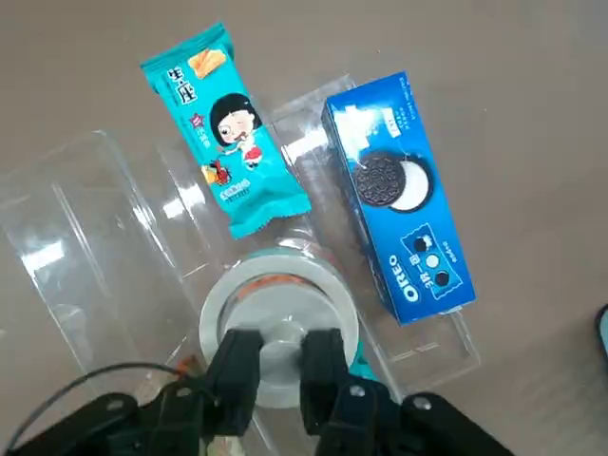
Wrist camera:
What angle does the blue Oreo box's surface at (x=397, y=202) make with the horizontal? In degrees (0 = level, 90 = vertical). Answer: 1°
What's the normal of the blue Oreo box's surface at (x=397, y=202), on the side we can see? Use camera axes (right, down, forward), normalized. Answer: [-0.01, 0.06, -1.00]
